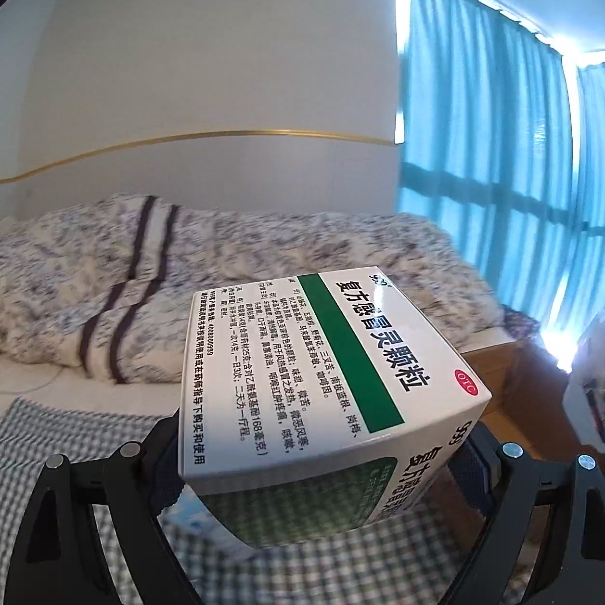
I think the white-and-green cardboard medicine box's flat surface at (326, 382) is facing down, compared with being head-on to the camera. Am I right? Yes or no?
No.
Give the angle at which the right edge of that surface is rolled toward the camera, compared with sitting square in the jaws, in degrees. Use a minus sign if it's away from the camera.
1
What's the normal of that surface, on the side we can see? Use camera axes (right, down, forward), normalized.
[-0.05, -0.80, -0.60]
